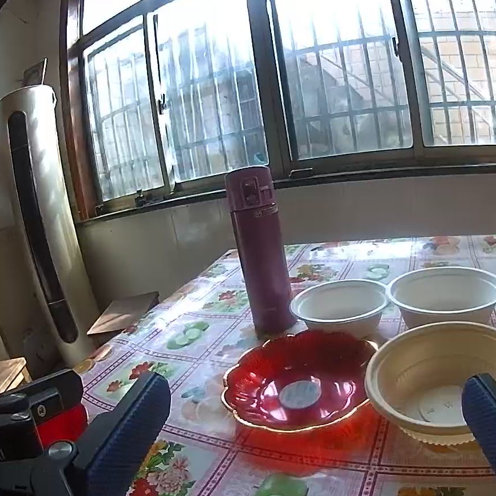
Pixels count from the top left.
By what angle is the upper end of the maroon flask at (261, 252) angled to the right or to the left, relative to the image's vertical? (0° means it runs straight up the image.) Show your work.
Ends: upper (246, 166); lower (278, 337)
Result: 11 degrees left.
